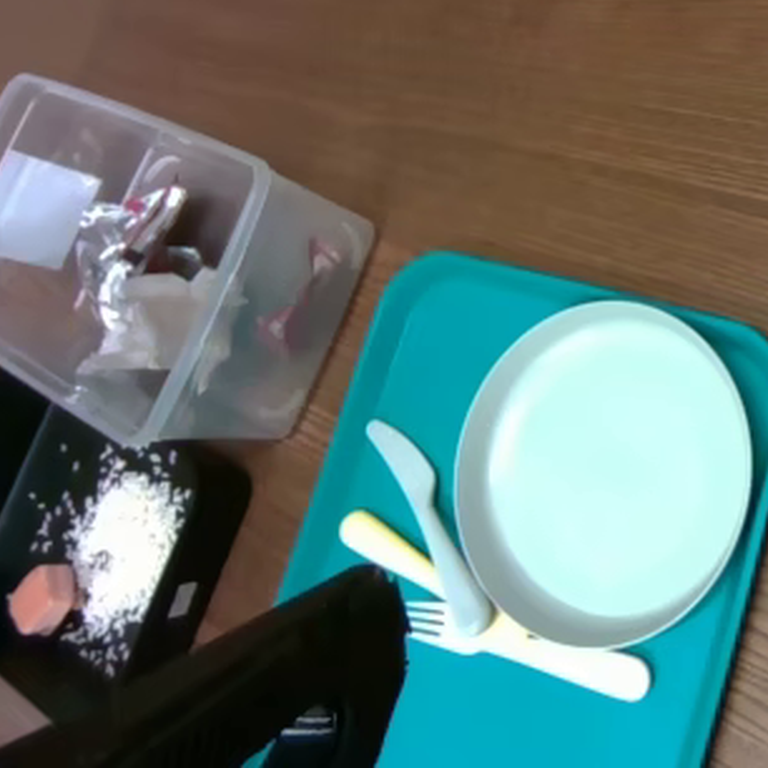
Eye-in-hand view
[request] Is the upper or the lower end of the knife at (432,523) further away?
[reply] The upper end
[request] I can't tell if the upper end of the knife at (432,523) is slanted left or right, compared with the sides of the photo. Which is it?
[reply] Left
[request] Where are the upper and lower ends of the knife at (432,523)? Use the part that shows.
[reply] (386,414) and (479,633)
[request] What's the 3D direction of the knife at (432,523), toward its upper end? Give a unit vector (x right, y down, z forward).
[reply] (-0.26, -0.63, 0.73)
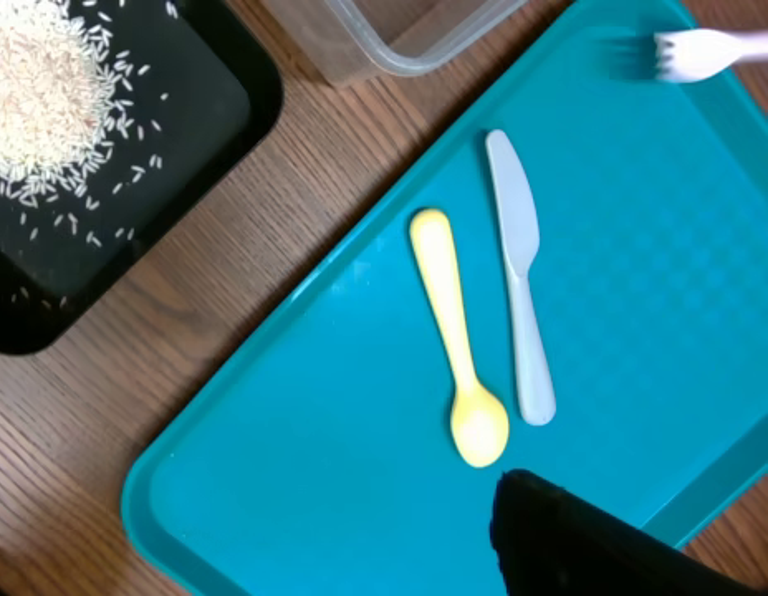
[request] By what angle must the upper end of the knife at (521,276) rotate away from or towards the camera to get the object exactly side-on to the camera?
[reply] Turn it away from the camera by 14 degrees
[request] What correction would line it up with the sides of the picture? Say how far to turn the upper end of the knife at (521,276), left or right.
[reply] Turn it right by 6 degrees
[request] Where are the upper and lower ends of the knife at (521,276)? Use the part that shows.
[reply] (504,128) and (536,424)
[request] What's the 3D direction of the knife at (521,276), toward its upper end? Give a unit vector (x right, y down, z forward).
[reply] (-0.15, -0.96, -0.24)
